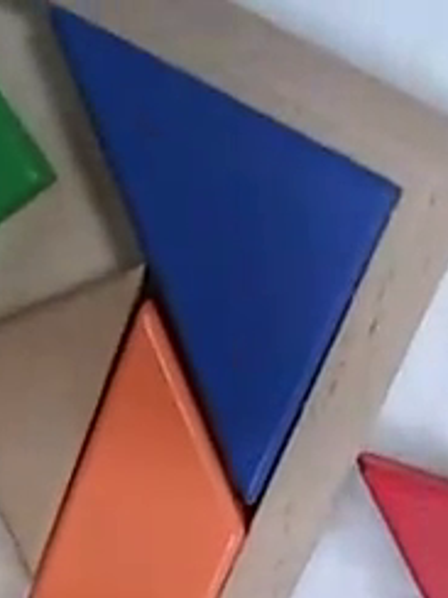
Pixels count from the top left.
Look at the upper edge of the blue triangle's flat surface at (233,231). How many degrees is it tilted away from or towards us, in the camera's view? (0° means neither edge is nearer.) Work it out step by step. Normal (right, down, forward): x=-0.16, y=0.08, z=-0.98
Result: towards us by 1 degree
